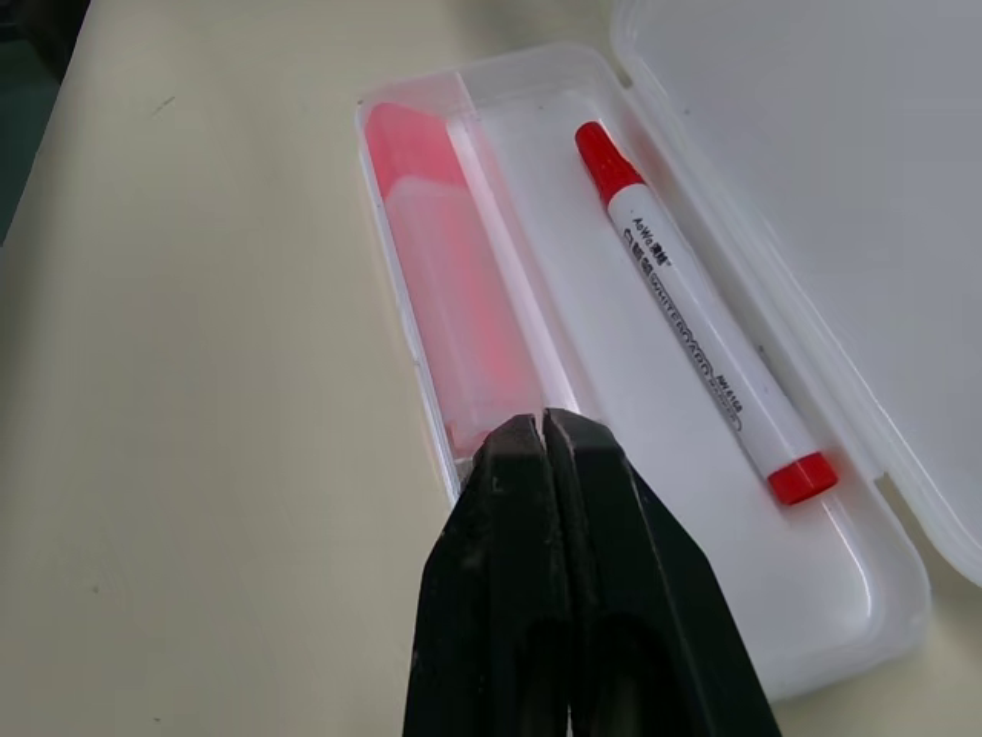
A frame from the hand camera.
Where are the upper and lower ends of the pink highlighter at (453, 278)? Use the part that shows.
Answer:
(394, 100) and (508, 442)
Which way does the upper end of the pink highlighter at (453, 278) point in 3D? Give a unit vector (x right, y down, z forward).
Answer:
[-0.30, -0.87, 0.39]
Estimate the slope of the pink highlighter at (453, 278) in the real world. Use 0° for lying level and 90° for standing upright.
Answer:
4 degrees
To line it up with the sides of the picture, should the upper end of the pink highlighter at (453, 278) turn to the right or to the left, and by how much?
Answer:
turn it to the right by 18 degrees
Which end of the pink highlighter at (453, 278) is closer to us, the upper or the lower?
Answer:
the lower end
